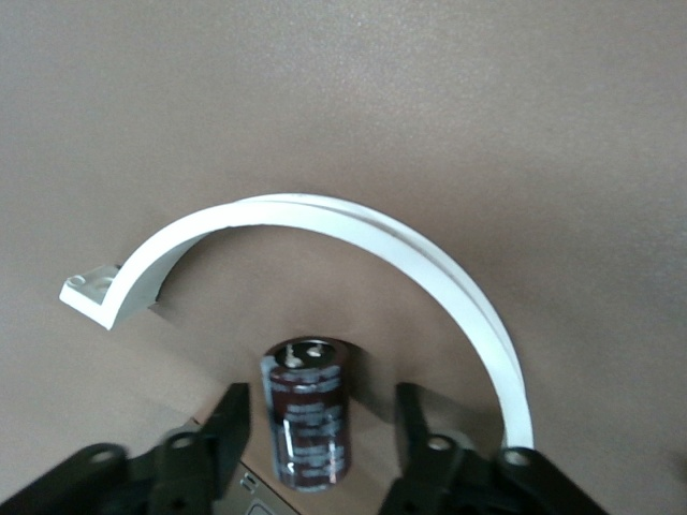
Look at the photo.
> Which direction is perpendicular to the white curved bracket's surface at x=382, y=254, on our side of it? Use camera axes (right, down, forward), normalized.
(-0.28, 0.23, -0.93)
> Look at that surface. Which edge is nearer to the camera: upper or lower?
the upper edge
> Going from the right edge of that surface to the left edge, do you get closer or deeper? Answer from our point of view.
deeper
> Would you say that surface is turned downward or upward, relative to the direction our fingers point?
downward
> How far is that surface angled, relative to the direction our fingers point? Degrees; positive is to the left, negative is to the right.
16
